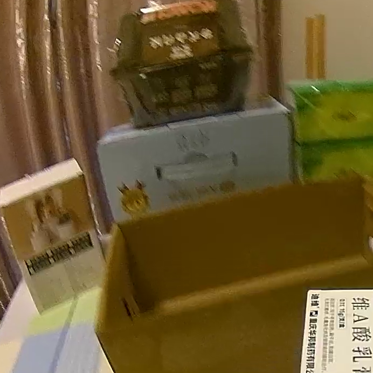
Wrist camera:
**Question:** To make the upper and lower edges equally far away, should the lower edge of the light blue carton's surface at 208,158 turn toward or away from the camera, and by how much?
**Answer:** turn it 11 degrees toward the camera

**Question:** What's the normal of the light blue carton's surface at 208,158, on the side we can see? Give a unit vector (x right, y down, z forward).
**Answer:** x=-0.01, y=0.25, z=-0.97

